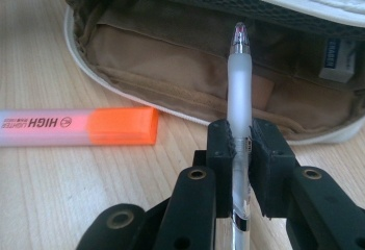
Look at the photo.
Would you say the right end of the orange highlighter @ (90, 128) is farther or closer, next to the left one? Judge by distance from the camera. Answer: Closer
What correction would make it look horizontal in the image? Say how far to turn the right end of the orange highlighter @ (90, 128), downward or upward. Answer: Turn it 1° downward
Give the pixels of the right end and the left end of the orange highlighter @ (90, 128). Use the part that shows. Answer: (157, 127) and (0, 130)
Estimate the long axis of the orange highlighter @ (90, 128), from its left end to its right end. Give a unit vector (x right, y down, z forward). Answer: x=0.97, y=-0.02, z=-0.23
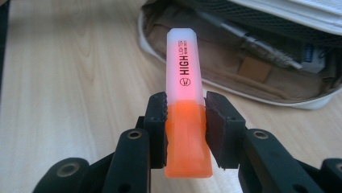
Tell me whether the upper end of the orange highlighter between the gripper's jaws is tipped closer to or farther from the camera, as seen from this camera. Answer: Farther from the camera
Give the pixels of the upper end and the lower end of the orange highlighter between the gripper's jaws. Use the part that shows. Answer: (179, 28) and (189, 177)
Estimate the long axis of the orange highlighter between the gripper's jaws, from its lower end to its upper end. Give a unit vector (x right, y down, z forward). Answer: x=-0.02, y=-0.86, z=0.51
